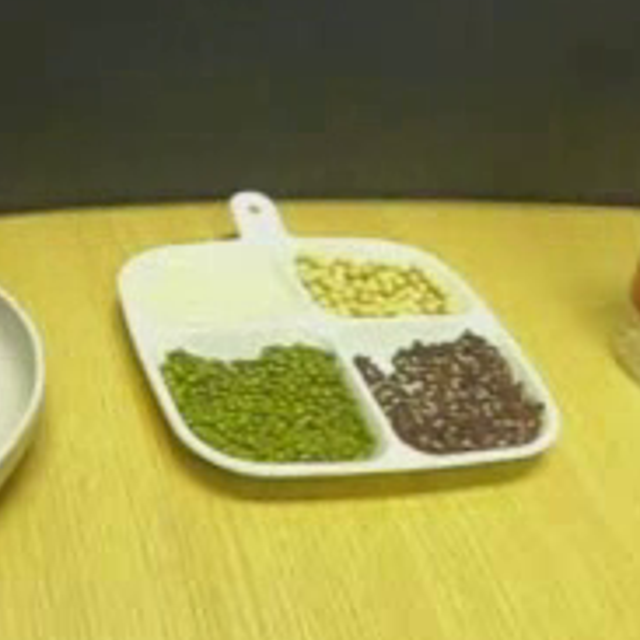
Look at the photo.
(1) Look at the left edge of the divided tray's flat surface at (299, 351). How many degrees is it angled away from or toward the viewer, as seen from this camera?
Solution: 11 deg toward the viewer
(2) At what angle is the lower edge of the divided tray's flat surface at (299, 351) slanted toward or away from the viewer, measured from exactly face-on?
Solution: 51 deg toward the viewer
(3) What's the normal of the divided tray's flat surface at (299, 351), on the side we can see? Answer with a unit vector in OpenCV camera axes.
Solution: x=0.13, y=-0.79, z=-0.60
